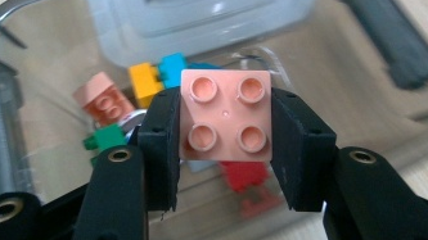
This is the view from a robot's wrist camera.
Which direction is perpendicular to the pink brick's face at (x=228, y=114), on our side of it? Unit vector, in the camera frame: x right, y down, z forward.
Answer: (0.02, -0.05, -1.00)
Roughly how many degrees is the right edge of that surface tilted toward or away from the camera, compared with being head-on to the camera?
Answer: away from the camera by 4 deg
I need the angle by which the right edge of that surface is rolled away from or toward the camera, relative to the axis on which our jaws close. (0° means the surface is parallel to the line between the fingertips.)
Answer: toward the camera by 3 deg
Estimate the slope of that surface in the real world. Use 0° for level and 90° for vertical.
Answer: 13 deg
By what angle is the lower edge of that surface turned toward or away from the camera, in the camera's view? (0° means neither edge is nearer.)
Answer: toward the camera by 4 deg
